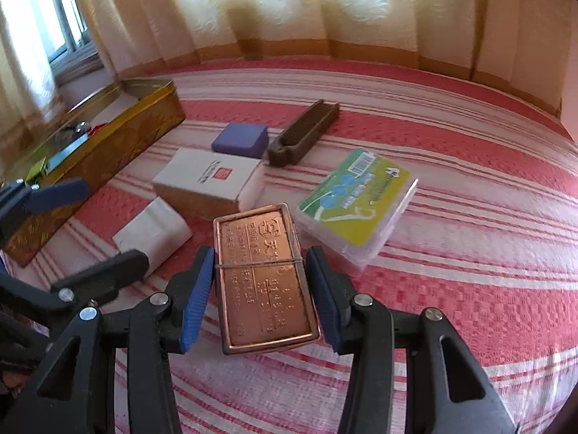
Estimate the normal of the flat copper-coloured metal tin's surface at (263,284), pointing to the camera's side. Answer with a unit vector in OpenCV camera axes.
(-0.08, -0.54, -0.84)
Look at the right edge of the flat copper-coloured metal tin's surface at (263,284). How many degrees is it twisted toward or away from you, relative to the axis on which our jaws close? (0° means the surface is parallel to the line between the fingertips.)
10° toward me.
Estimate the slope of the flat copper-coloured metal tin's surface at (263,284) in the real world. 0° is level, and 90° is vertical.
4°.
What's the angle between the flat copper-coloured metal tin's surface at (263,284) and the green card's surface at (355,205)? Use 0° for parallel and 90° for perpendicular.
2°.
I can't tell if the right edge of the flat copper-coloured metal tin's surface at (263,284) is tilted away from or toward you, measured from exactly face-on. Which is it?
Toward me.
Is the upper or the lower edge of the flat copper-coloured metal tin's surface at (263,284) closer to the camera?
The lower edge.
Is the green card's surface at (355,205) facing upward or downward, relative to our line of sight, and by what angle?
38° upward.
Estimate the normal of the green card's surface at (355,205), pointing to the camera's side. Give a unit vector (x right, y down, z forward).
(-0.07, -0.58, -0.81)
